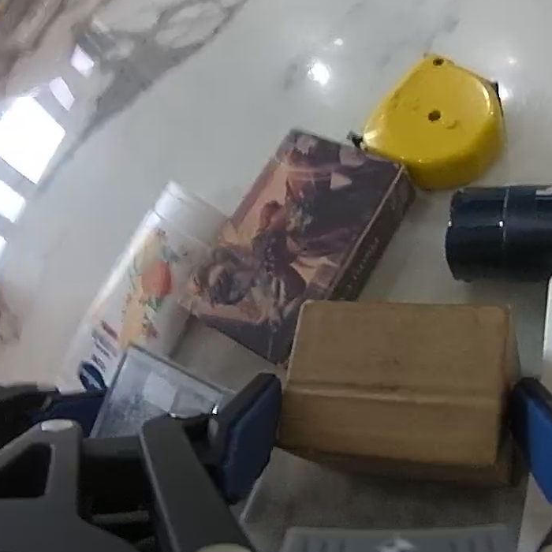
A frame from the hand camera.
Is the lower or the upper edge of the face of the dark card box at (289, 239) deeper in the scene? upper
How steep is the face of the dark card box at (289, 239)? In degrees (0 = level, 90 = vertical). 1 degree
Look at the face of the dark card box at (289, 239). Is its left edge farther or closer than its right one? farther
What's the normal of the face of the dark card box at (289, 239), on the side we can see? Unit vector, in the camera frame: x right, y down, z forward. x=-0.43, y=-0.40, z=-0.81
